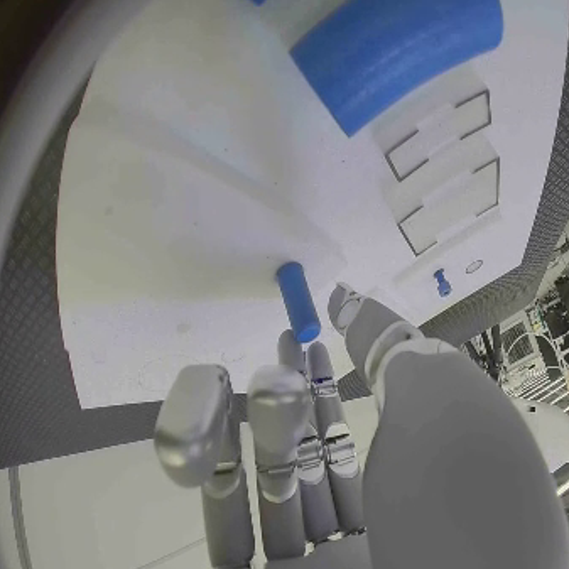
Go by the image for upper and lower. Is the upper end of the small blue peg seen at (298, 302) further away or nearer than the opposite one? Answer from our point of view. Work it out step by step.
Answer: Ends: upper (286, 262); lower (311, 341)
Axis, lower to upper (right, down, forward): [-0.27, -0.74, 0.61]
Result: Further away
